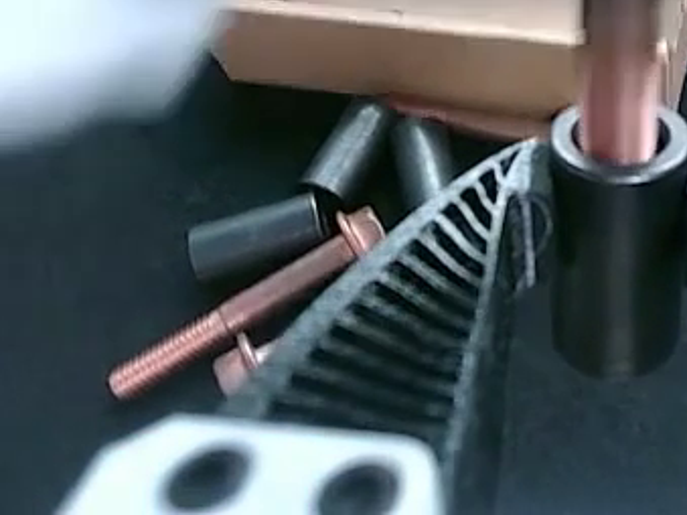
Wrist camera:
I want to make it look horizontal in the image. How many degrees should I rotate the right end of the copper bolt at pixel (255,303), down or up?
turn it 32° down

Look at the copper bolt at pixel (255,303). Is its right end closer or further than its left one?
closer

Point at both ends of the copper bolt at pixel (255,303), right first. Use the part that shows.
(381,225) and (112,392)

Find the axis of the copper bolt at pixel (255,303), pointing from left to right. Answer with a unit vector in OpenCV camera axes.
[0.85, -0.52, -0.08]

